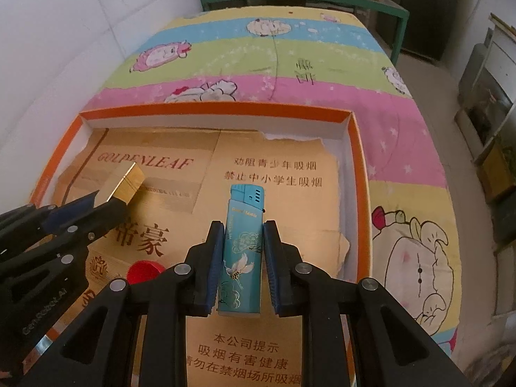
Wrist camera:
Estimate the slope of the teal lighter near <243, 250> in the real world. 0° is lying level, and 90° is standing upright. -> 4 degrees
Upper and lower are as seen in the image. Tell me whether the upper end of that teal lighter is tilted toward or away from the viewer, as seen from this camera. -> Away
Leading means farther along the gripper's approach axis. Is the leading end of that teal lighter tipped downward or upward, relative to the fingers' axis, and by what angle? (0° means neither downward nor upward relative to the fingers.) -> Up by 39 degrees
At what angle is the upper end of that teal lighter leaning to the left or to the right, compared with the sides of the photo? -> Right by 5 degrees
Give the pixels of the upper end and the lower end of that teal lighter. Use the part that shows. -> <248, 184> and <237, 315>
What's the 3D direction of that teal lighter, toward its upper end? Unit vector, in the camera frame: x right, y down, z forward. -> x=0.04, y=-0.86, z=0.51
